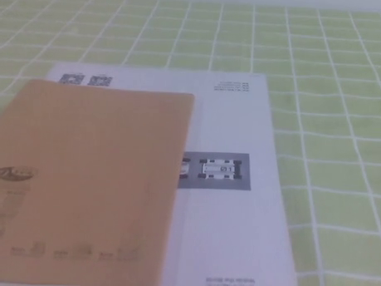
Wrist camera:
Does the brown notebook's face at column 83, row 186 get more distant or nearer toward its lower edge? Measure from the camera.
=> nearer
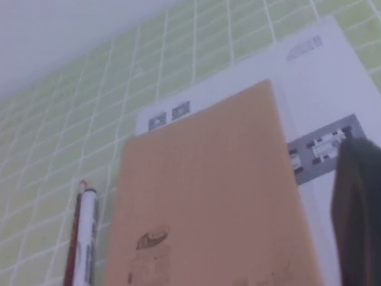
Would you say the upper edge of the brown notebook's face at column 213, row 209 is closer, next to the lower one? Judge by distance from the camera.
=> no
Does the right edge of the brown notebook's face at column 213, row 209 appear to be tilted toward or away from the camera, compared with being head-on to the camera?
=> toward the camera
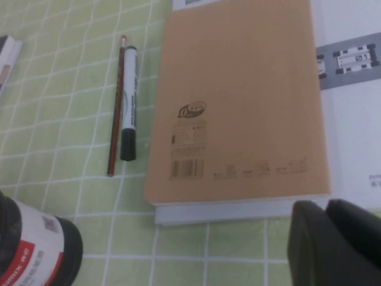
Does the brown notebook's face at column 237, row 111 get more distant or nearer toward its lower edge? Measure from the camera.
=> nearer
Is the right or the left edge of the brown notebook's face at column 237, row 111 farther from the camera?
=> the left edge
